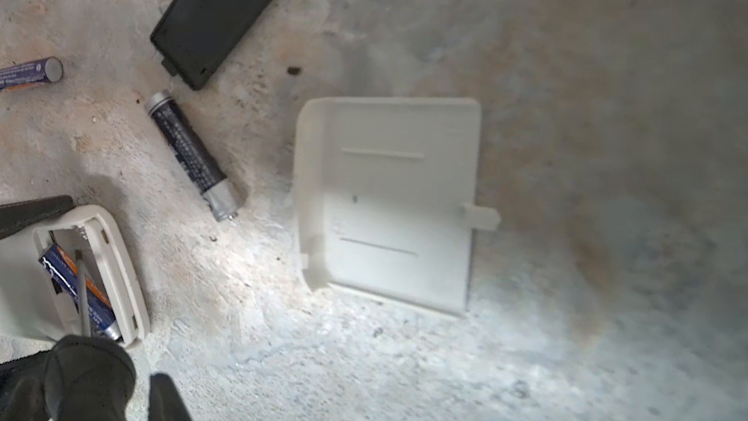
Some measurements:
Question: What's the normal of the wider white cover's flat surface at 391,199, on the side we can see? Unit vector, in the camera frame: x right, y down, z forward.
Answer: (-0.21, 0.29, -0.93)

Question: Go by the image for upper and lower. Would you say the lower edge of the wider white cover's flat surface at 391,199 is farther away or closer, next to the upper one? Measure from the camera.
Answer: Farther away.

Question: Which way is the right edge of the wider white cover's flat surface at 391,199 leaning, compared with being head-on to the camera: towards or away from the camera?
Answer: Towards.

